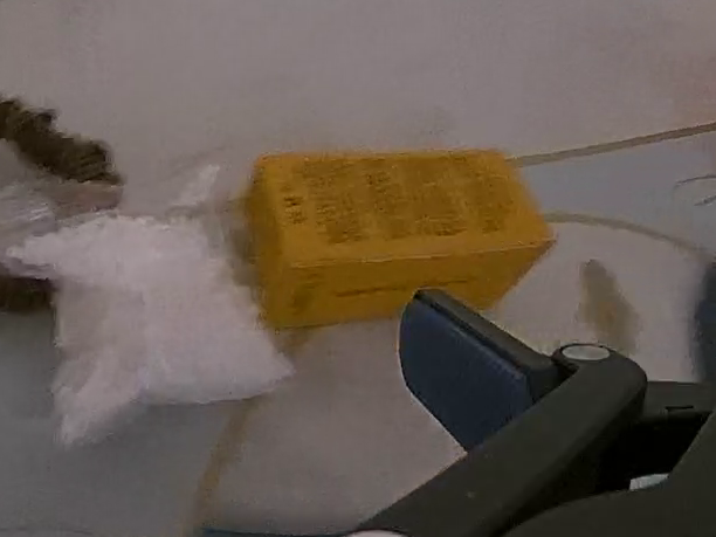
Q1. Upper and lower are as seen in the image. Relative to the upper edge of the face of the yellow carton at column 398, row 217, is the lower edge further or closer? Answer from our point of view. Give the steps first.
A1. Normal (right, down, forward): (0.33, -0.52, -0.79)
Result: closer

